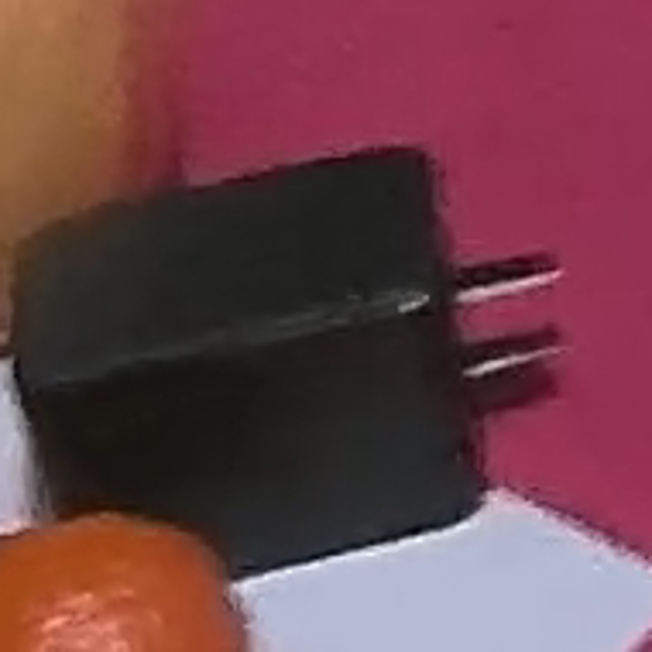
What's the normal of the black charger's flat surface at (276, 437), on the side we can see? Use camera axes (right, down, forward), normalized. [0.08, 0.51, -0.85]
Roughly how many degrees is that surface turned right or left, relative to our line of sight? Right by 5 deg.
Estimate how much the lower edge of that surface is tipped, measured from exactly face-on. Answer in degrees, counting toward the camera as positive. -34
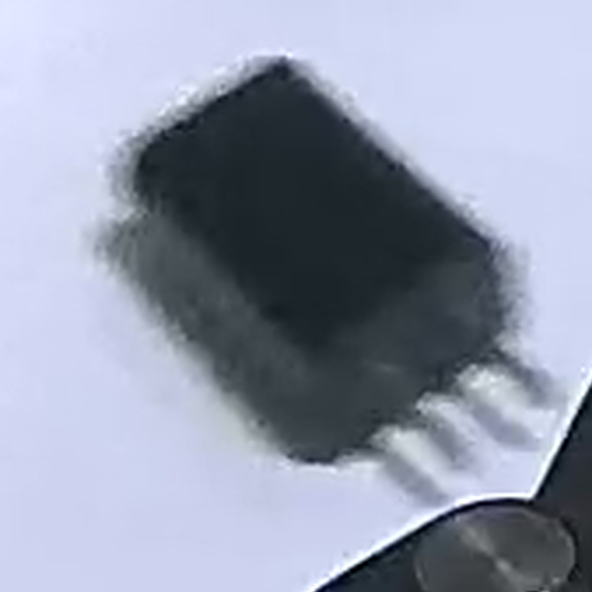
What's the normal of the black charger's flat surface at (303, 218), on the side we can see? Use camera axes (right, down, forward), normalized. [-0.15, -0.60, -0.79]
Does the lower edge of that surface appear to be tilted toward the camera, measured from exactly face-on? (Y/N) Y
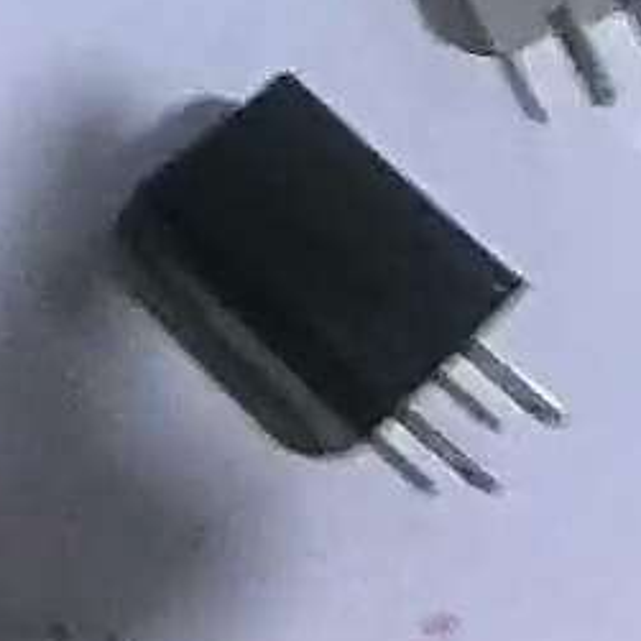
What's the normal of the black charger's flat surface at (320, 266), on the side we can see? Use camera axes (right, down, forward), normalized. [0.23, -0.20, -0.95]
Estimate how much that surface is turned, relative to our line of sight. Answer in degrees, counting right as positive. 14
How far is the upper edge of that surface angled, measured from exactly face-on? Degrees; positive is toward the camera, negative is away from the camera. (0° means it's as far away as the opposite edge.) -14
